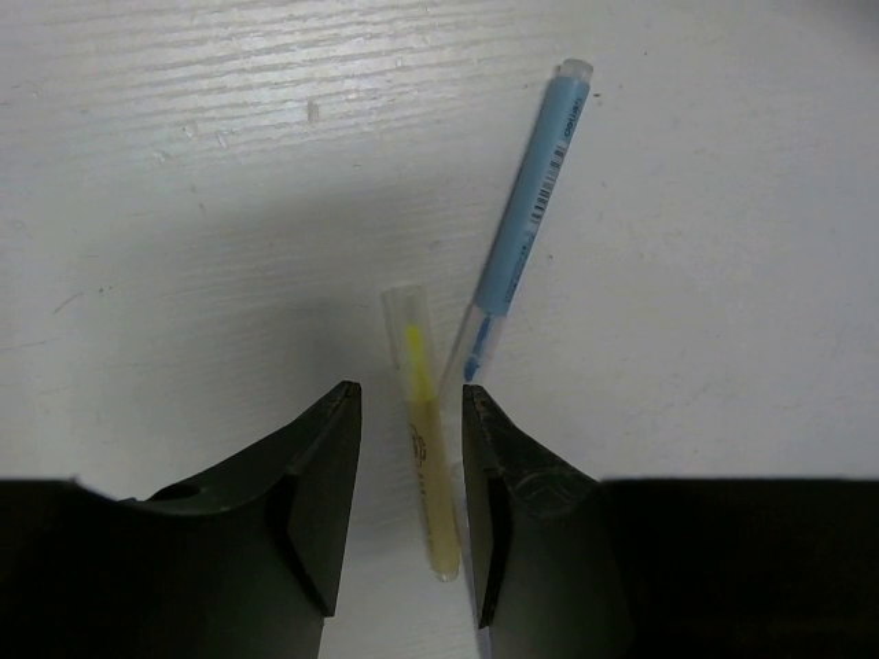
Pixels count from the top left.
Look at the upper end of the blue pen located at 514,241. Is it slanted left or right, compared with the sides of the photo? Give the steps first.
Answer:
Ends: upper 578,60; lower 457,401
Result: Right
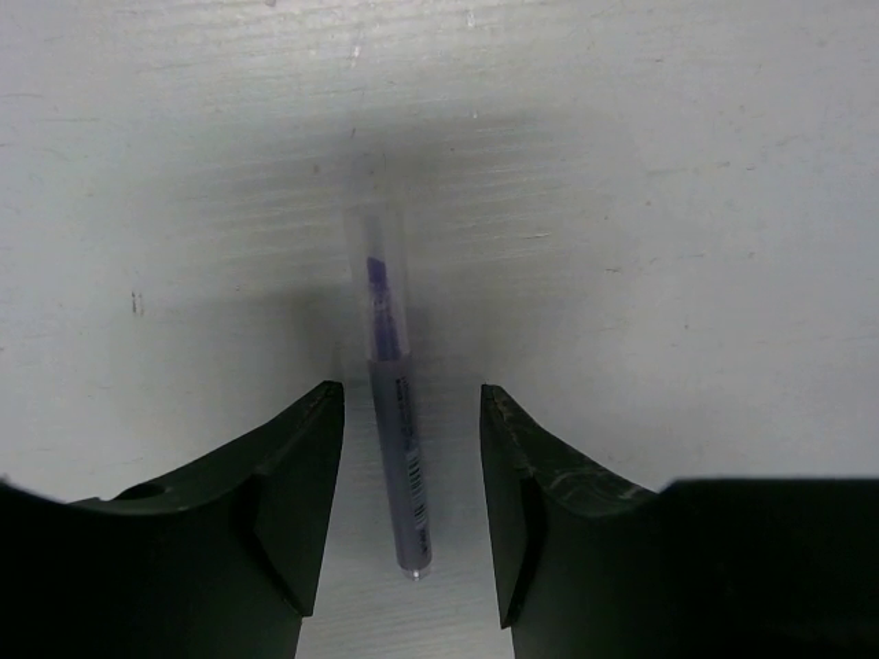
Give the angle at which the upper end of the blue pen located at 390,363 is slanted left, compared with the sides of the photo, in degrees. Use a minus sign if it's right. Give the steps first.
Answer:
Ends: upper 367,154; lower 415,580
Result: 6
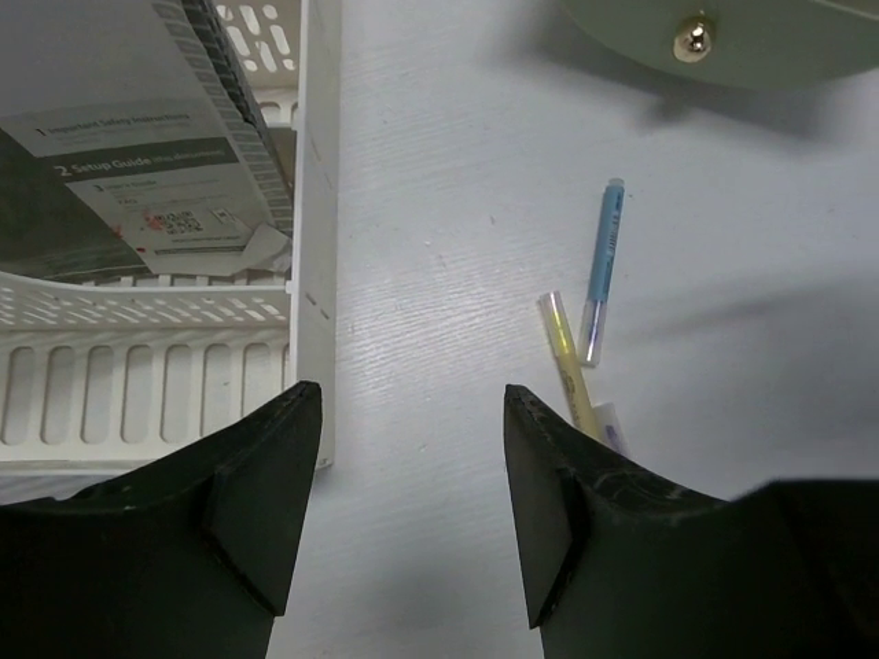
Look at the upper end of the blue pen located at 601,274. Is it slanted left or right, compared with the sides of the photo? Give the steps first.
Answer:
Ends: upper 616,178; lower 586,365
Result: Right
